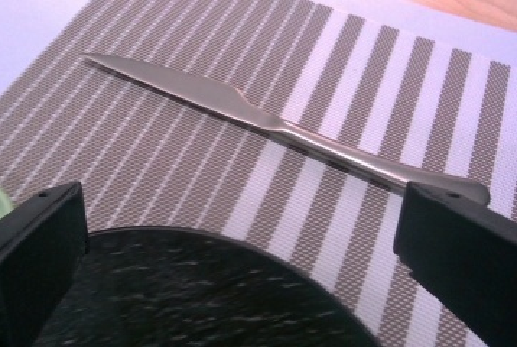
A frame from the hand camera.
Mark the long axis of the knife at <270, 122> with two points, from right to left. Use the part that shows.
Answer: <482, 211> and <86, 46>
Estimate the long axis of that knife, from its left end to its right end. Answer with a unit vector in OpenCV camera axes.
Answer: [0.91, 0.41, -0.04]
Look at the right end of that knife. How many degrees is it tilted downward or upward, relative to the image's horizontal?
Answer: downward by 23 degrees
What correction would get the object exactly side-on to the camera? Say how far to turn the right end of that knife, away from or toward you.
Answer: turn it away from me by 6 degrees
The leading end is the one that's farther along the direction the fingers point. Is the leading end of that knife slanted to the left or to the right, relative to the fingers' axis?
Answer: to the left
